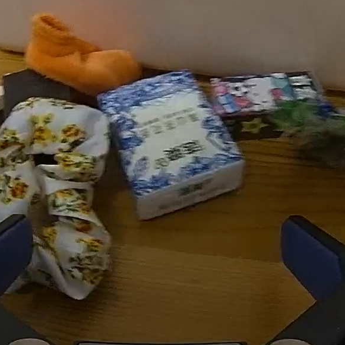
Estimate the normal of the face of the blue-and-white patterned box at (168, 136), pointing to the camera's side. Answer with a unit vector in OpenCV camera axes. (-0.07, -0.56, -0.83)
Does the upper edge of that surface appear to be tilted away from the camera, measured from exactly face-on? Yep
